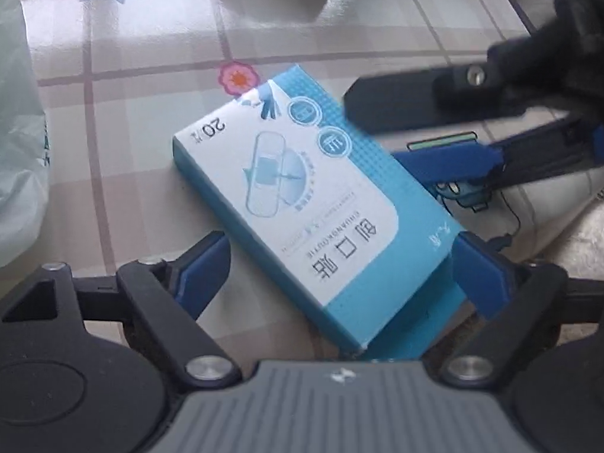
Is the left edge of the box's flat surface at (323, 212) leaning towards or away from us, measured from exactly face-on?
towards us
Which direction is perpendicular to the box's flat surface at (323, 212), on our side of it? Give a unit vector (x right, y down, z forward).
[0.20, -0.29, -0.94]
